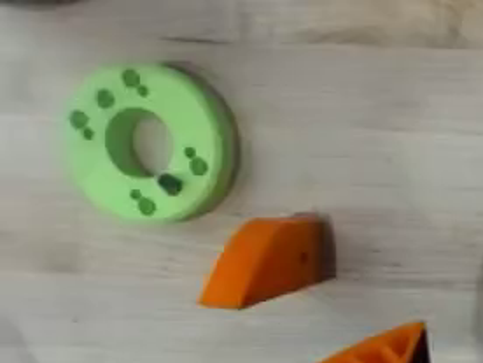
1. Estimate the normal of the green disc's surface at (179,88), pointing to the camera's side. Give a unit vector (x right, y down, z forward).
(-0.47, 0.00, -0.88)
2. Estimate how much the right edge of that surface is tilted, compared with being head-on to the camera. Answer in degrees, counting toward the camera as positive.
32
